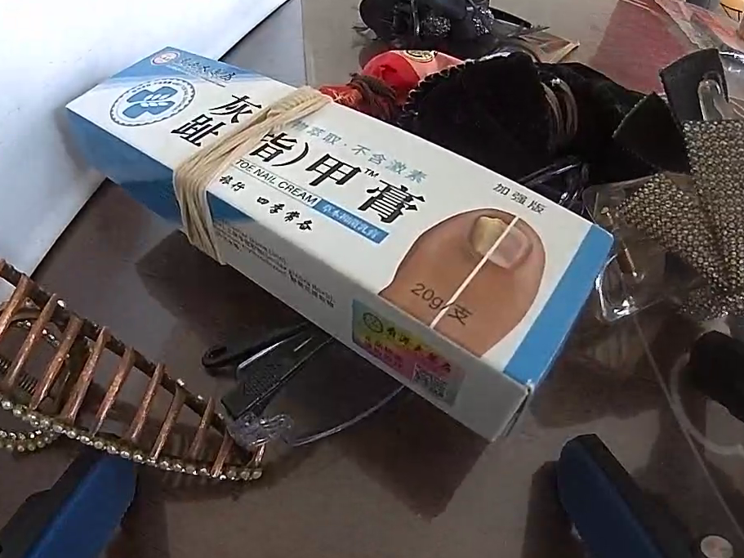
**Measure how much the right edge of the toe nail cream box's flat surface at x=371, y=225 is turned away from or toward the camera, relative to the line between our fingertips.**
Toward by 2°.

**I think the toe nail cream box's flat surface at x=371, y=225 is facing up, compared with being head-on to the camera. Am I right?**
Yep.

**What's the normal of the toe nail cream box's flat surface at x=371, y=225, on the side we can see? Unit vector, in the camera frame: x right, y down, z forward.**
(0.02, -0.62, -0.78)

